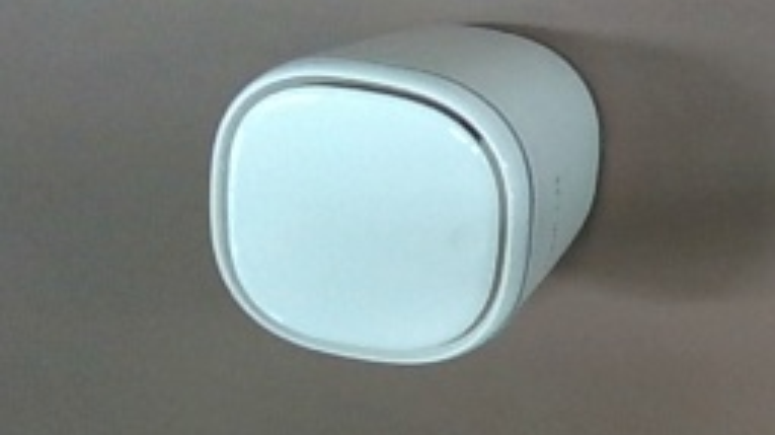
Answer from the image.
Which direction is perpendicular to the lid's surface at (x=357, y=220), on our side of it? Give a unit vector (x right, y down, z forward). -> [-0.44, 0.31, -0.85]
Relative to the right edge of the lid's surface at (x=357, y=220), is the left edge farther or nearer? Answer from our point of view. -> Farther.
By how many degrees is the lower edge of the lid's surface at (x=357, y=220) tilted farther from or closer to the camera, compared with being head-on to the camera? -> Farther by 20 degrees.
